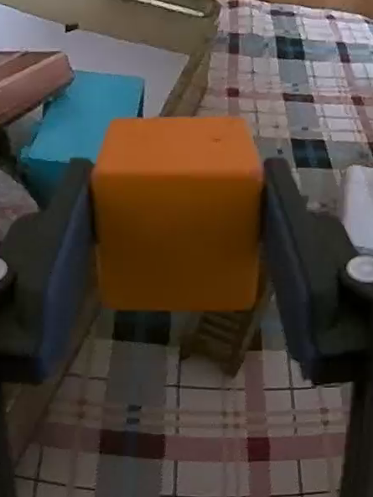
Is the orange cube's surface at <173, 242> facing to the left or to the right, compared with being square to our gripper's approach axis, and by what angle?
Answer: 1° to the left
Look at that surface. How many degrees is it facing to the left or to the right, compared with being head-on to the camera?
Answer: 1° to the left
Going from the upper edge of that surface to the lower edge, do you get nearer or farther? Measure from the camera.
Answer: Farther
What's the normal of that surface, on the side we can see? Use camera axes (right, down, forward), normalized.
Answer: [0.01, 0.58, -0.81]
